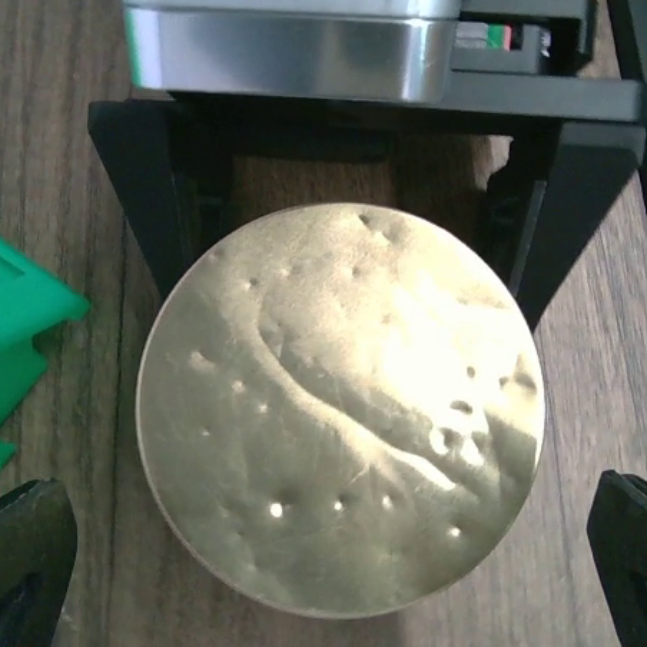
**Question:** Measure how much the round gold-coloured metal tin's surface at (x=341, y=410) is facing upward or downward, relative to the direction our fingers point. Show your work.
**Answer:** Normal (right, down, forward): x=-0.04, y=-0.19, z=-0.98
Fingers: x=0.01, y=-0.44, z=0.90
Result: 38° upward

